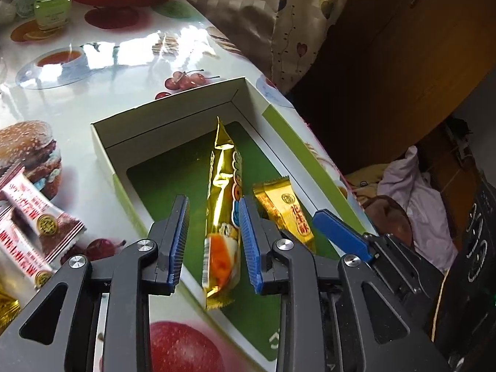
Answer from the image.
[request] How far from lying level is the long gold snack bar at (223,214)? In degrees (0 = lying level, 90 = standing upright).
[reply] 1 deg
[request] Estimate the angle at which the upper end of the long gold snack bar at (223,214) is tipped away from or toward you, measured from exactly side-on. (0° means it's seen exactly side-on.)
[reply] Away from me by 21 deg
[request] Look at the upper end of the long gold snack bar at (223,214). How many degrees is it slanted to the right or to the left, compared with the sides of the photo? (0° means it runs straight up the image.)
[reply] To the right by 3 deg
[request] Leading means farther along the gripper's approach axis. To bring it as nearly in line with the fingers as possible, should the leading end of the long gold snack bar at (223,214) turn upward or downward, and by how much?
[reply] Turn it downward by 40 deg
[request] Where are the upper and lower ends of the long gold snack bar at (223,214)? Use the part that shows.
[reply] (227,118) and (217,309)
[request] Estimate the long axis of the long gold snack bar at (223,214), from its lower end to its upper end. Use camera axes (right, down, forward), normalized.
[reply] (-0.01, -0.91, 0.41)
